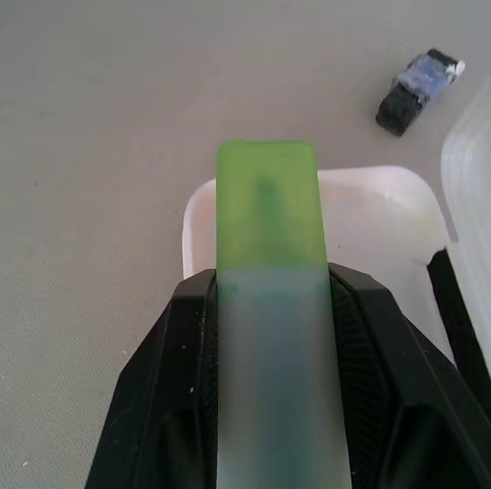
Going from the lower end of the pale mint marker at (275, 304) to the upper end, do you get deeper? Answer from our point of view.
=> Yes
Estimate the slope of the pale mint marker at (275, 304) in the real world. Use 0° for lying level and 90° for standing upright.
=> 3°
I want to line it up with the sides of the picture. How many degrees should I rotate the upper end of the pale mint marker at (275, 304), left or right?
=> Turn it right by 1°
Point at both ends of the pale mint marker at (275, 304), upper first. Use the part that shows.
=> (271, 139) and (279, 488)
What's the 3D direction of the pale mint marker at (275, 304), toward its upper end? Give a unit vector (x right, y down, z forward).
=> x=0.00, y=-0.92, z=0.38
